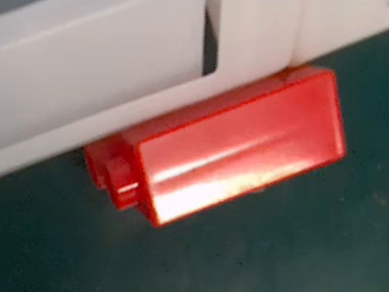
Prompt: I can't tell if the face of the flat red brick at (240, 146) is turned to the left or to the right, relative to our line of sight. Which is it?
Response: Right

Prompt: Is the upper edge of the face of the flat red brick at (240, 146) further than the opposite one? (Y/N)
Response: N

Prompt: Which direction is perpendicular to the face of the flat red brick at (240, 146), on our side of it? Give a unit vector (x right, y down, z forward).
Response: (0.33, 0.23, -0.92)

